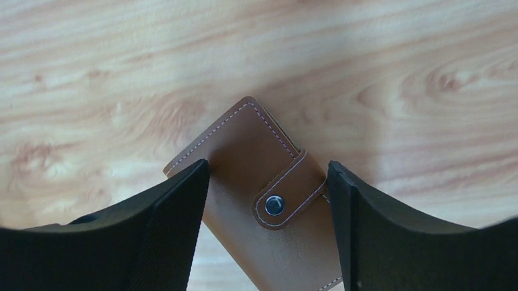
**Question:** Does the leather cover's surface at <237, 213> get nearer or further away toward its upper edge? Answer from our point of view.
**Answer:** Nearer

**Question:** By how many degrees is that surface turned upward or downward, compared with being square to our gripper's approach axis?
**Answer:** 45° upward

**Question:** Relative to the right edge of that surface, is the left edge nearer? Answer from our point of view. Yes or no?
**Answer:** No

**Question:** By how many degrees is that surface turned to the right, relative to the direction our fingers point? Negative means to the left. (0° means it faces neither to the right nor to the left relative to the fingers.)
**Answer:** -7

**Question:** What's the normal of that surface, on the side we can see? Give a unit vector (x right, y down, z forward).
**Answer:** x=-0.16, y=0.14, z=-0.98

